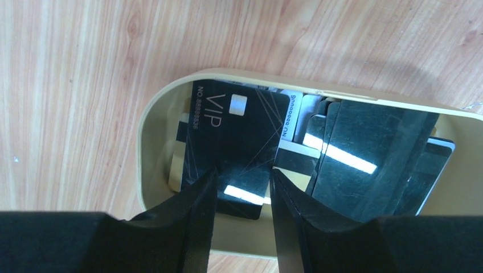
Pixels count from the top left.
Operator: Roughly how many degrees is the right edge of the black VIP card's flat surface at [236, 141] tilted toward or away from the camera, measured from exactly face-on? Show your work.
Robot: Normal (right, down, forward): (-0.03, 0.36, -0.93)
Result: toward by 3°
